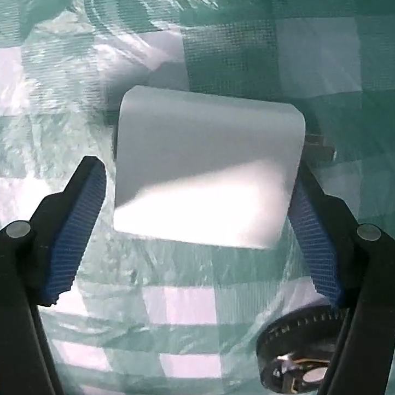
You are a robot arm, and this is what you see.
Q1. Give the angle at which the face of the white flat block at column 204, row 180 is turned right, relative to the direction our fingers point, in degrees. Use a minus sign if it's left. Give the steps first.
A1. Normal (right, down, forward): x=-0.06, y=0.44, z=-0.90
Fingers: x=-0.02, y=-0.57, z=0.82
Result: -4

